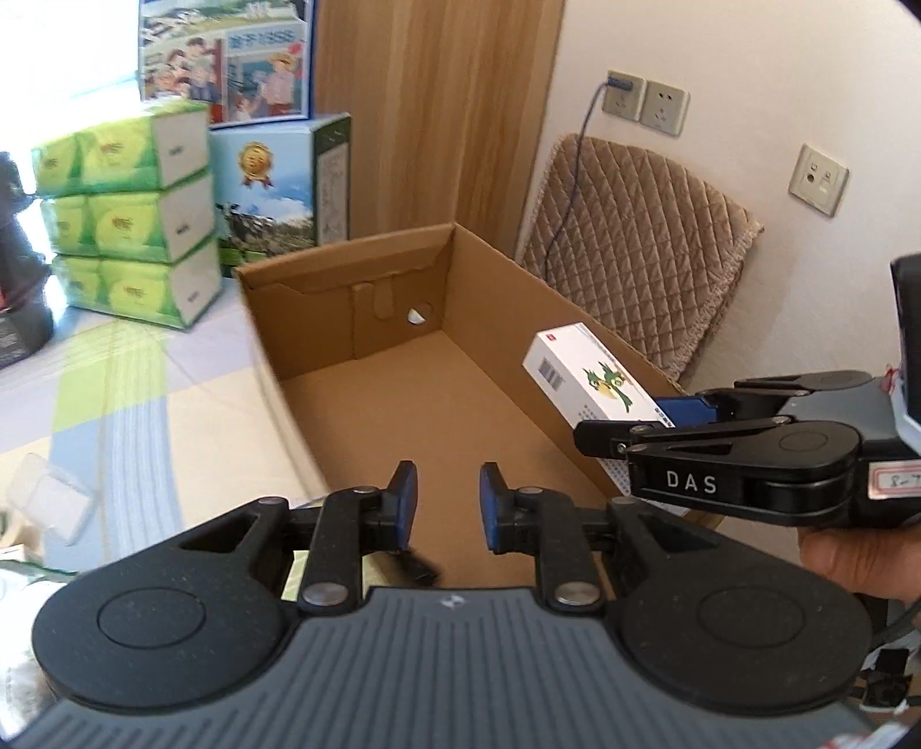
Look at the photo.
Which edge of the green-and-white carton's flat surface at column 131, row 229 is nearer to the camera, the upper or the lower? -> Upper
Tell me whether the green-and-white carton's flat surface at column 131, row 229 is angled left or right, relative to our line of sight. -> Left
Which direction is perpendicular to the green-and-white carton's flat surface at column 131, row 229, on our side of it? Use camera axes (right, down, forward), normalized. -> x=-0.11, y=0.62, z=-0.78
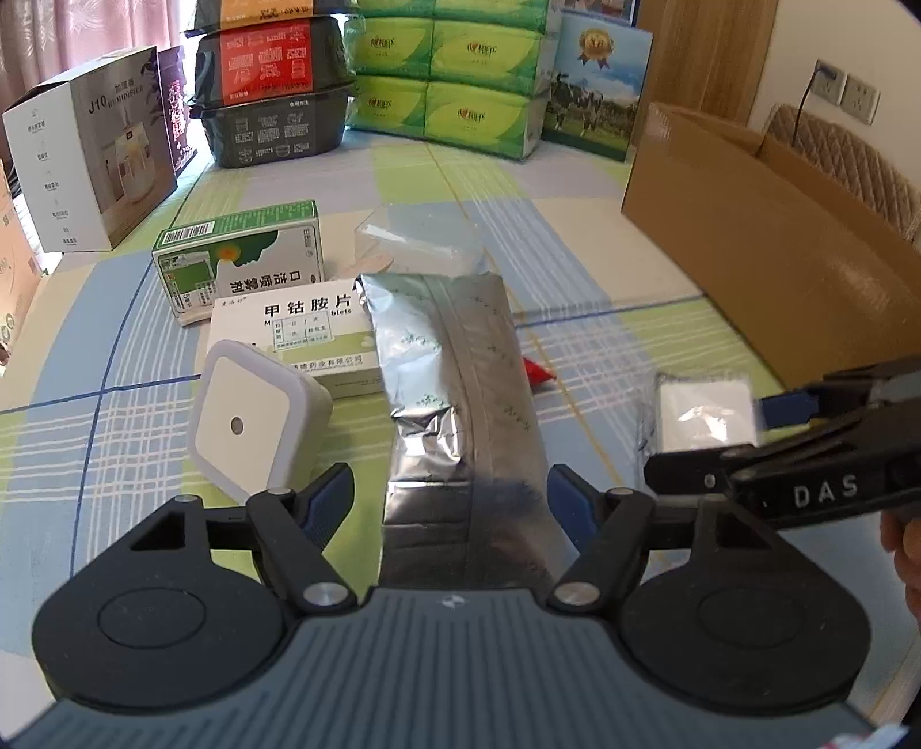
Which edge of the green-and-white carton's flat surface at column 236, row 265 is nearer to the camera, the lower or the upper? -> Upper
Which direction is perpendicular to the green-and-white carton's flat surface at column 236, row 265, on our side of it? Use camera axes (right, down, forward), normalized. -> x=0.34, y=0.69, z=-0.65
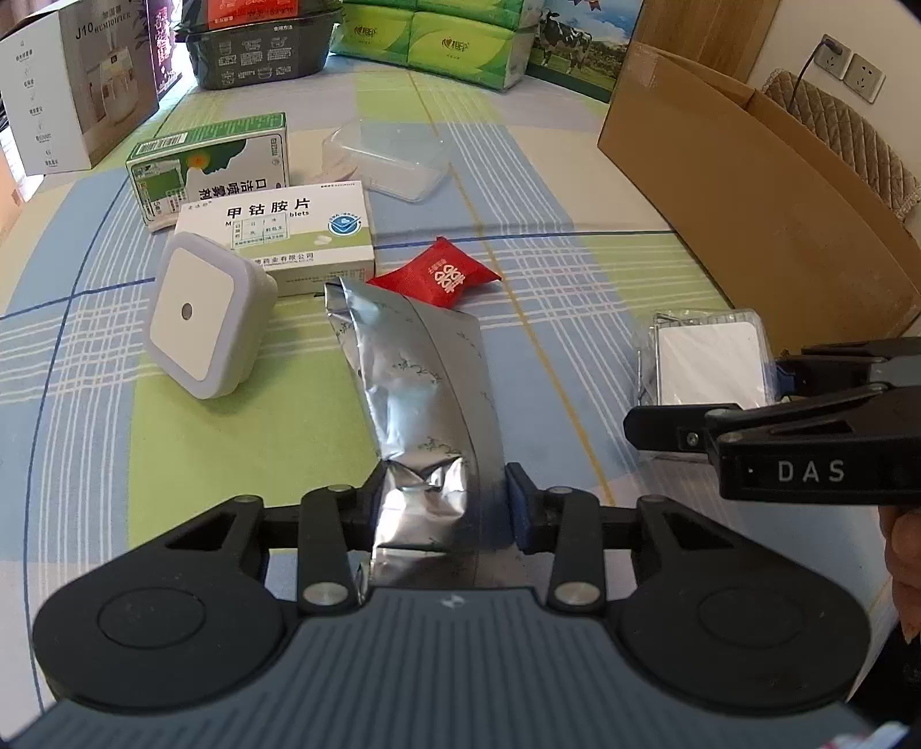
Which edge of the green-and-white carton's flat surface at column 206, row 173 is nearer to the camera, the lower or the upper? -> Upper
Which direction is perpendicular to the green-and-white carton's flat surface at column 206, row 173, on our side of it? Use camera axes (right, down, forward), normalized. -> x=0.32, y=0.79, z=-0.52
